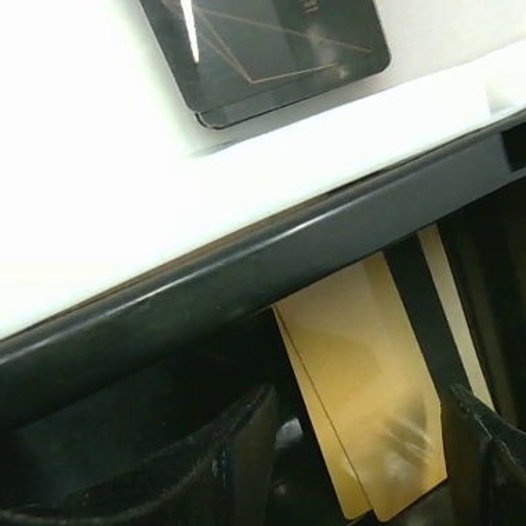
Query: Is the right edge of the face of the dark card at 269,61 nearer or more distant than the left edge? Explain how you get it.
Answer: Normal (right, down, forward): x=0.25, y=0.03, z=-0.97
Result: more distant
